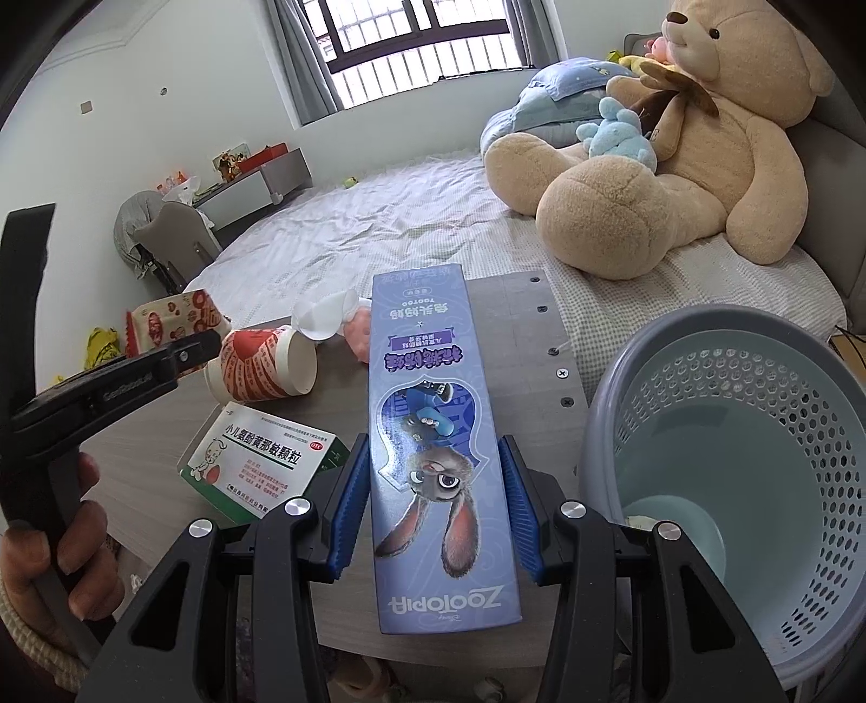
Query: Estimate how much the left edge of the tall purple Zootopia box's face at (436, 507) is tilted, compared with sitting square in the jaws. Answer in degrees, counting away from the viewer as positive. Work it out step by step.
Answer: Normal (right, down, forward): x=-0.09, y=-0.59, z=-0.80
Line between the fingertips: x=1.00, y=0.00, z=0.00
Result: 5
